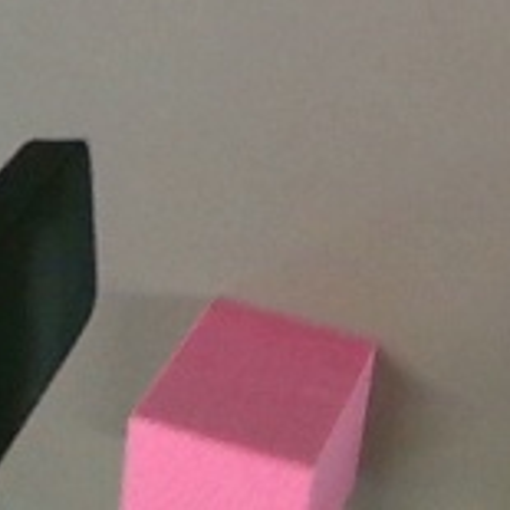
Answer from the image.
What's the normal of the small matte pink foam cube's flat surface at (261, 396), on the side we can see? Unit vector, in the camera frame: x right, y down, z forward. [0.05, -0.78, -0.63]
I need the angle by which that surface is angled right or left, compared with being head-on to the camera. 4° right
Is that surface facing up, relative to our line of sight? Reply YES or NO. YES
